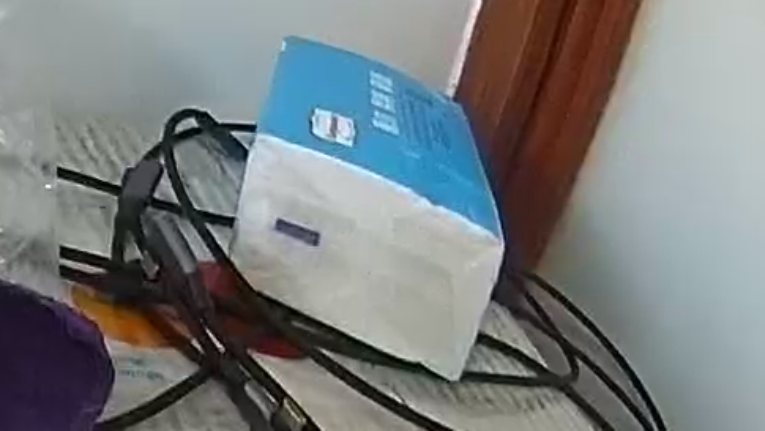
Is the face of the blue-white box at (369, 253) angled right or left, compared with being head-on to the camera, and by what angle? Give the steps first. Normal (right, down, forward): [-0.01, 0.34, -0.94]
Result: 2° left
